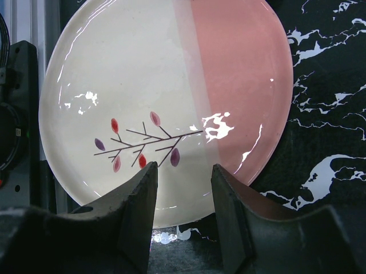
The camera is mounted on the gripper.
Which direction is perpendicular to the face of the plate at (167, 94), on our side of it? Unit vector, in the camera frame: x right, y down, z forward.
x=-0.30, y=-0.14, z=-0.94

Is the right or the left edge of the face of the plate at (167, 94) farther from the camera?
left

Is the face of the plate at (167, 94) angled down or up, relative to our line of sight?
up

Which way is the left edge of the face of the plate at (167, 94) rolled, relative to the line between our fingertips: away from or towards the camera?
away

